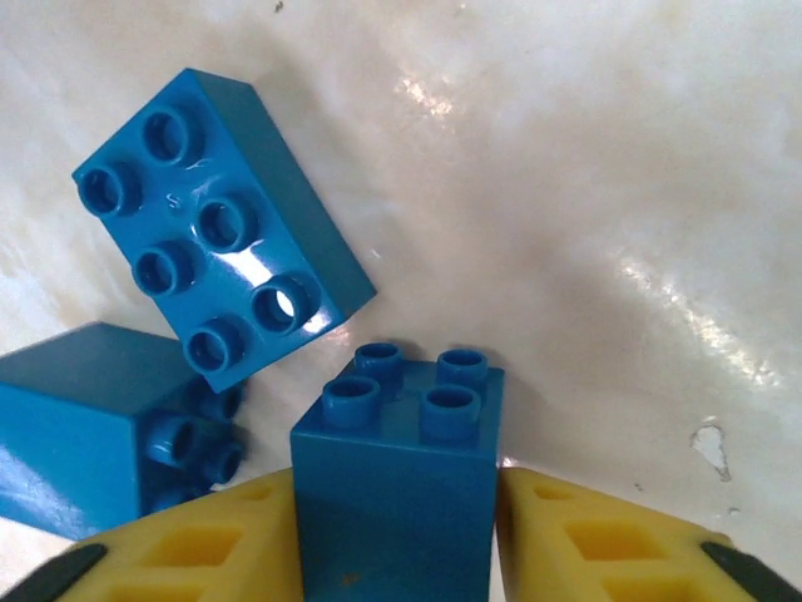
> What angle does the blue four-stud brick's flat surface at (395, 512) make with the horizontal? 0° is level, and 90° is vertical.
3°
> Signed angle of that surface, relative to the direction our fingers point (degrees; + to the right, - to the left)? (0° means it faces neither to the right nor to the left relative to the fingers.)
-11
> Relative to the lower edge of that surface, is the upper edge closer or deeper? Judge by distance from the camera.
closer
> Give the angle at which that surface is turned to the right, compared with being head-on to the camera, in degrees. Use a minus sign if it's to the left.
-15
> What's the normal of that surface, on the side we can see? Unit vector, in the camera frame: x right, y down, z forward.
(-0.19, 0.27, -0.94)
